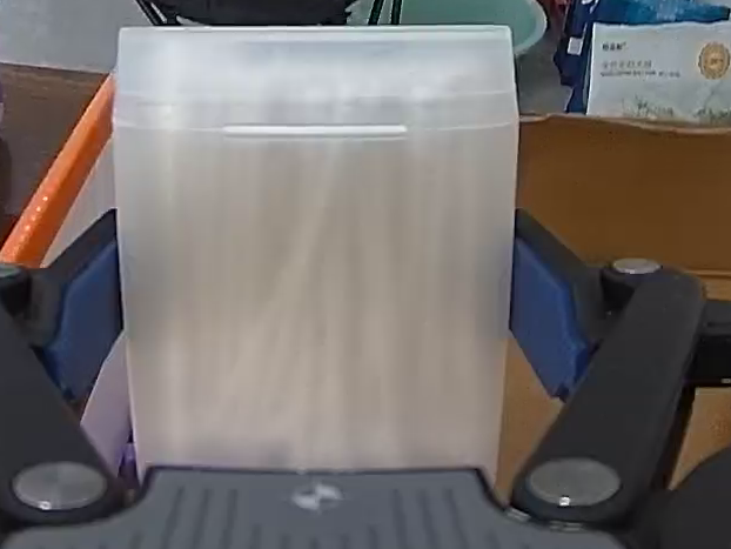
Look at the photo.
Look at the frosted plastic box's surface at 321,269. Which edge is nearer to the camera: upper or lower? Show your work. Normal (right, down, forward): (0.08, 0.18, -0.98)
Result: the upper edge
